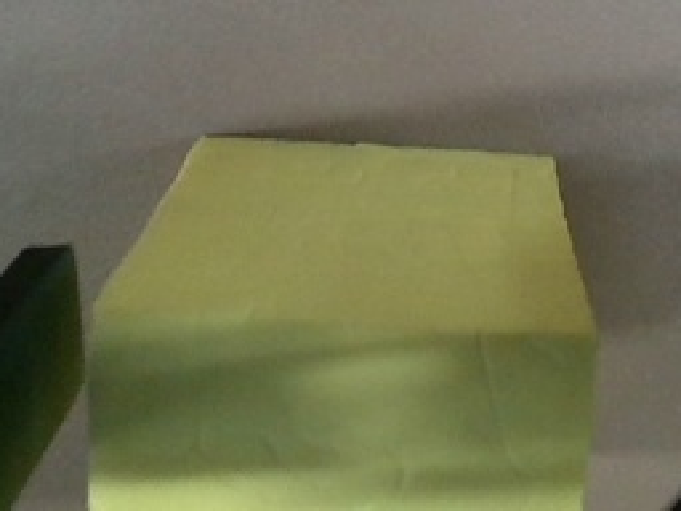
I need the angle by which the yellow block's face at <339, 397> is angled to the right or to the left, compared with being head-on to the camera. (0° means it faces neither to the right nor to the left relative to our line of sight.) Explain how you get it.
Normal (right, down, forward): (-0.09, 0.36, -0.93)
Result: left by 6 degrees
